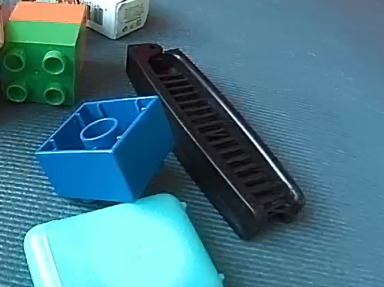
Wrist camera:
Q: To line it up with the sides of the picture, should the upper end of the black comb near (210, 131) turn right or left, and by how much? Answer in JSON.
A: {"turn": "right", "degrees": 34}
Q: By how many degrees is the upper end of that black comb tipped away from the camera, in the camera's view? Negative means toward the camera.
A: 40
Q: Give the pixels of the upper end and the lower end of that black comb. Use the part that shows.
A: (140, 36) and (272, 232)
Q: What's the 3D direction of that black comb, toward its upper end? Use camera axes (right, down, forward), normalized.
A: (-0.42, -0.69, 0.59)
